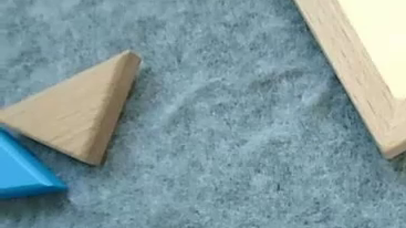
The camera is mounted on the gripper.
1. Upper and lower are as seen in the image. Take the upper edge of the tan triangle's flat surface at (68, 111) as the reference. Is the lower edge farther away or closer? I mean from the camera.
closer
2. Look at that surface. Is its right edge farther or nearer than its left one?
nearer
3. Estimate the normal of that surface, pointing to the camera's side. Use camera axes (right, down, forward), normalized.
x=-0.42, y=-0.27, z=-0.87
